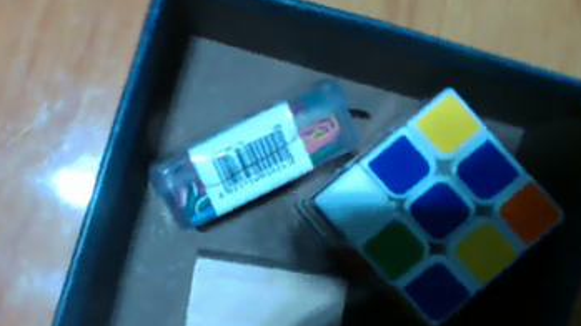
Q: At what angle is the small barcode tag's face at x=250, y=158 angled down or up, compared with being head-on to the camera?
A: 2° up
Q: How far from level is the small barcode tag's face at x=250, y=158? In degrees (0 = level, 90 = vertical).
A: 6°
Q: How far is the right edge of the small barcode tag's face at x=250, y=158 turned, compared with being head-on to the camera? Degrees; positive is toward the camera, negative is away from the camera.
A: -11
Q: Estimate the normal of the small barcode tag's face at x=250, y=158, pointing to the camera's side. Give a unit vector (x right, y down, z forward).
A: [0.24, -0.02, -0.97]
